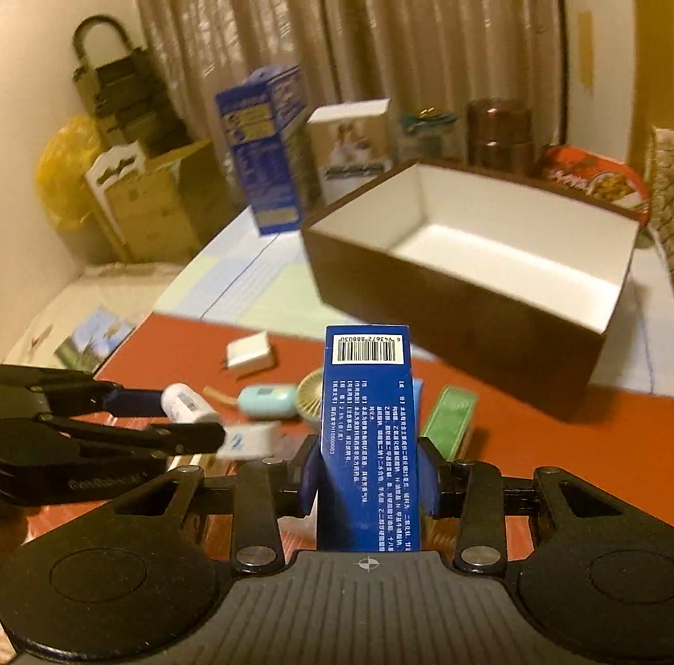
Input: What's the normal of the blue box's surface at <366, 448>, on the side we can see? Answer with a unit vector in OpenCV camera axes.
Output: [-0.11, -0.59, -0.80]
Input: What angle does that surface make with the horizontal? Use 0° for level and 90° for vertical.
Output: 11°
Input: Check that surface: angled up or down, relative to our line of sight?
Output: up
